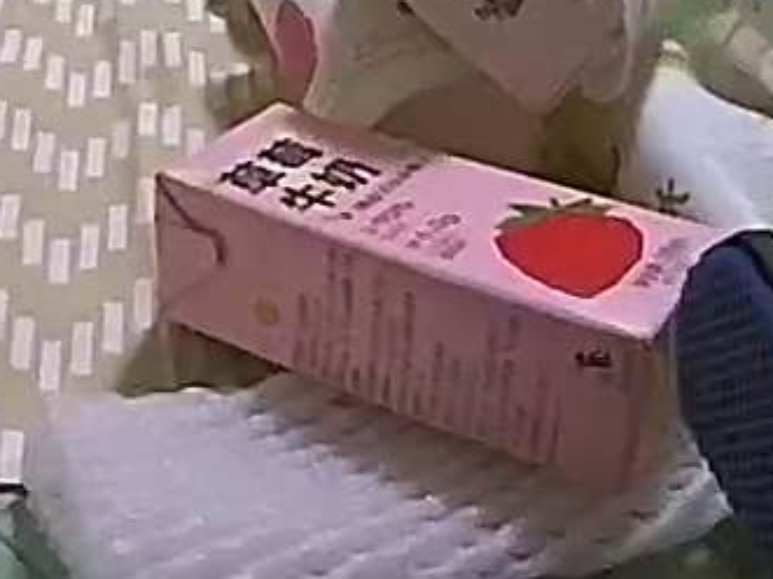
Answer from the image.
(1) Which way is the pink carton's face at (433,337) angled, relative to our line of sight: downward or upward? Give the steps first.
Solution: Normal (right, down, forward): (-0.53, 0.40, -0.75)
Result: Down
